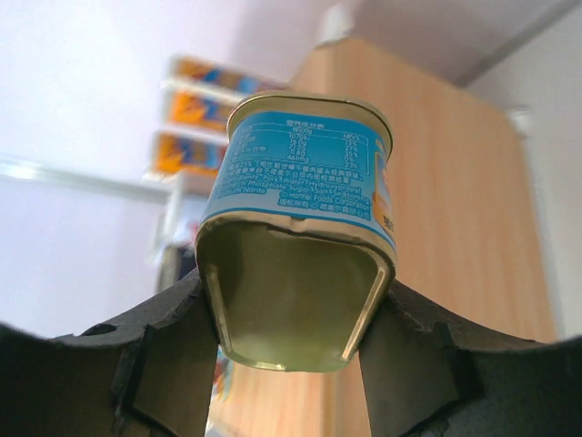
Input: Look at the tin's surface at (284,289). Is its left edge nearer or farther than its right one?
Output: farther
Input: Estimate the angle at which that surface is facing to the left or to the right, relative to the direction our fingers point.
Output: 5° left
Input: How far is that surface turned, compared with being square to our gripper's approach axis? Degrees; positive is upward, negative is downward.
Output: 11
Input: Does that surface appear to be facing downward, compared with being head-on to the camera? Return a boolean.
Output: true
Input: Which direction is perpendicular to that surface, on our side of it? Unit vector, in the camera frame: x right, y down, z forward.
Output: x=-0.08, y=0.65, z=-0.76
